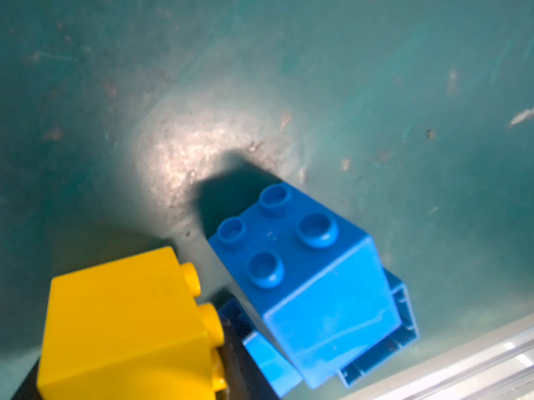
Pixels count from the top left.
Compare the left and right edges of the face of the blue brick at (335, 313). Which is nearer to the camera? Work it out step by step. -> Normal (right, down, forward): x=0.53, y=0.40, z=-0.75
Result: left
